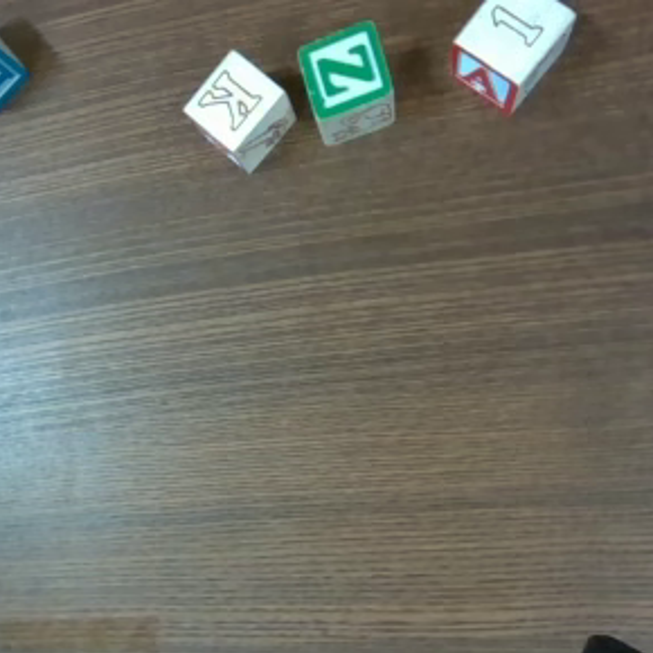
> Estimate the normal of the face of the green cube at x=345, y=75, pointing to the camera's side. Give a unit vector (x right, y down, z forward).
x=-0.11, y=-0.06, z=-0.99
